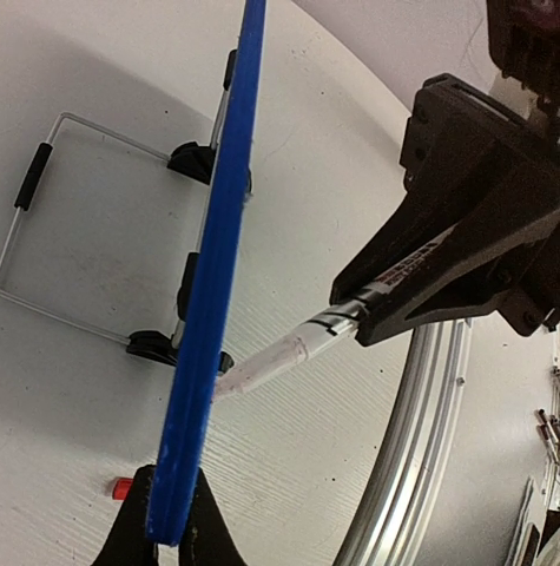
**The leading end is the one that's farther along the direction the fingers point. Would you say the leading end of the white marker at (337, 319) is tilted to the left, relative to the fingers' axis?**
no

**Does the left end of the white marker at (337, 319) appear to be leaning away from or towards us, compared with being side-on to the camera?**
towards

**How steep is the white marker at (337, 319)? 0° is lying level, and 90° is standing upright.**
24°

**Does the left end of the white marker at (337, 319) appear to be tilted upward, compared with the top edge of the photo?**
no

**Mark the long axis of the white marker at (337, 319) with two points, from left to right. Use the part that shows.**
(213, 400) and (455, 227)

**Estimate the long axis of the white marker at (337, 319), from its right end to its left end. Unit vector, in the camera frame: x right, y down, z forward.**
[-0.81, 0.51, -0.29]

